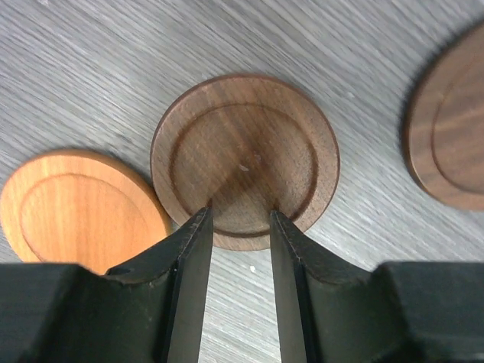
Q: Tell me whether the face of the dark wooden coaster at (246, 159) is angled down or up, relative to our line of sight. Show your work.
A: Normal (right, down, forward): [-0.03, 0.44, -0.90]
Result: Down.
